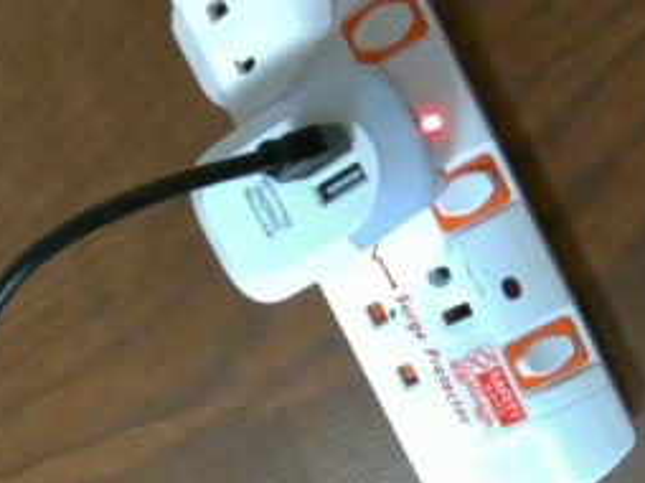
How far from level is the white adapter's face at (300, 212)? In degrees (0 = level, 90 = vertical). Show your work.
Normal (right, down, forward): [-0.26, 0.16, -0.95]
Up: [-0.27, 0.11, -0.96]
Result: 3 degrees

